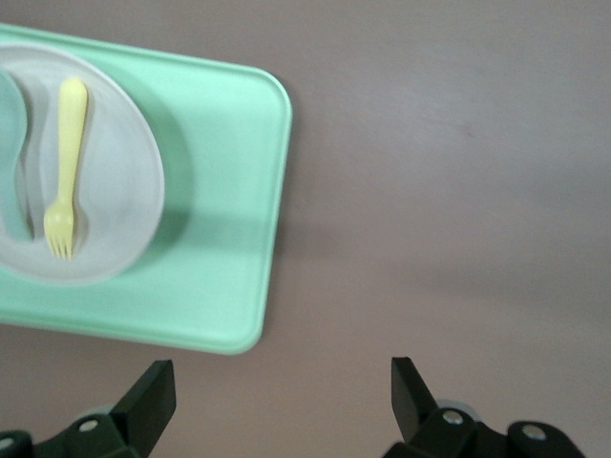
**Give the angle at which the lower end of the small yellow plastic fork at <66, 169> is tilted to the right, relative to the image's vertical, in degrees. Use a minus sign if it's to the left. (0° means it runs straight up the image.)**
-6

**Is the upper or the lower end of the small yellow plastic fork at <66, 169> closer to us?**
The upper end

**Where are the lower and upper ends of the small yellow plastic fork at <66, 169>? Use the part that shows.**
<56, 258> and <76, 77>

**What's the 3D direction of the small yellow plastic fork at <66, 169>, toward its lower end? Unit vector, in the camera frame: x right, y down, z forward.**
(-0.28, 0.92, 0.27)

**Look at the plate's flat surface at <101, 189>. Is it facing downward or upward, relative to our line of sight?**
Downward

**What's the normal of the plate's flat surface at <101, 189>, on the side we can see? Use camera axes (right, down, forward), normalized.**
(-0.01, 0.29, -0.96)

